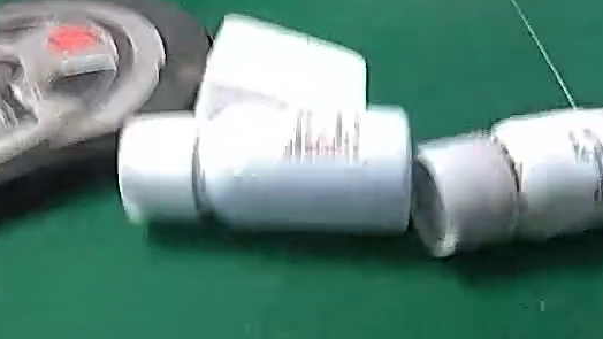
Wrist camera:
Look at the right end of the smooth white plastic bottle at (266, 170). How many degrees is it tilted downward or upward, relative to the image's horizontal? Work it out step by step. Ends: right (412, 173); left (119, 173)
Result: 0°
